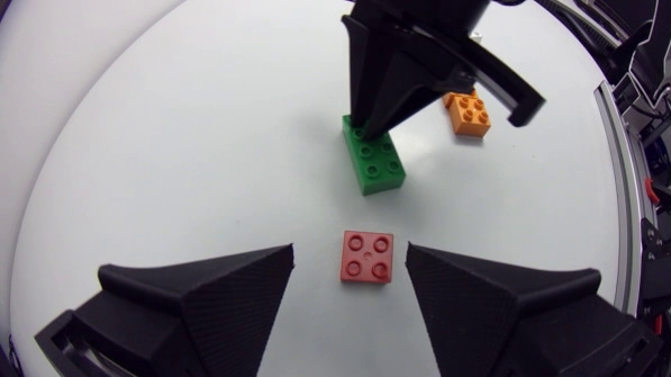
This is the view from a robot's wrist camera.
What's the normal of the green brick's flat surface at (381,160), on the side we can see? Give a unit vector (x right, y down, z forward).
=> x=-0.05, y=-0.33, z=-0.94
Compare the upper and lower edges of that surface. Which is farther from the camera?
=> Upper.
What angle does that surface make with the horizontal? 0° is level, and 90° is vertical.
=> 5°.
